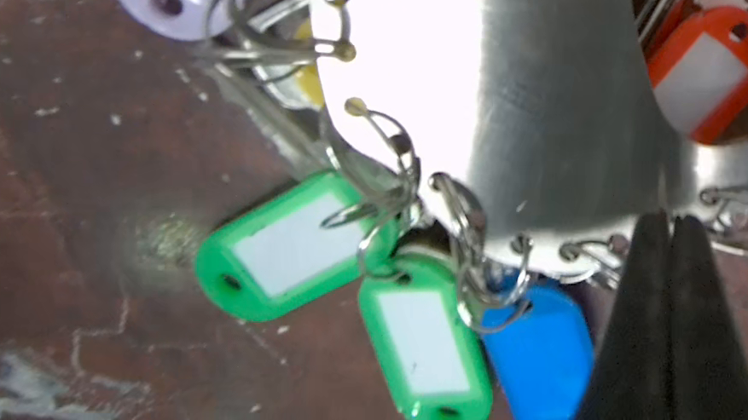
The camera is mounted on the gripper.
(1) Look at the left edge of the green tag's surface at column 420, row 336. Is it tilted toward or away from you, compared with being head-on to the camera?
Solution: Away
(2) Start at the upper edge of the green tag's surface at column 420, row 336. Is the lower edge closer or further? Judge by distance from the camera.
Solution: Further
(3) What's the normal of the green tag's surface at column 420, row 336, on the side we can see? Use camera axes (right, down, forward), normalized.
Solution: [-0.43, 0.64, -0.64]
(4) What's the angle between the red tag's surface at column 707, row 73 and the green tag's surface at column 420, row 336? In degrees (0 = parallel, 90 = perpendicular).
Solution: 8°
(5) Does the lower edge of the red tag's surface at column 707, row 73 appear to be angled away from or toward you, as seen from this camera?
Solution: Away
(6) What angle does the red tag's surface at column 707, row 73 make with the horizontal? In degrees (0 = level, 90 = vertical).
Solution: 4°
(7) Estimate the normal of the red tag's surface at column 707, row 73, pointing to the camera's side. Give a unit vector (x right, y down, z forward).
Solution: [-0.33, 0.59, -0.74]
